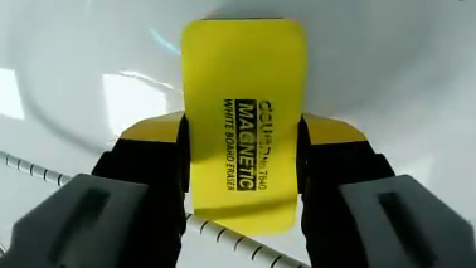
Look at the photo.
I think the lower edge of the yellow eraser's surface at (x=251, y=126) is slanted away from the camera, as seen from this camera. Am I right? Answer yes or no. yes
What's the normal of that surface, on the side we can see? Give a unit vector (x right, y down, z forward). [-0.04, 0.41, -0.91]
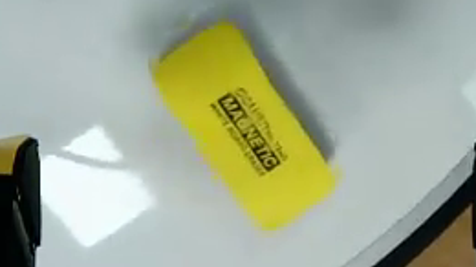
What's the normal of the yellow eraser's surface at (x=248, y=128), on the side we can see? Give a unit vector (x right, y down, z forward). [0.11, 0.21, -0.97]
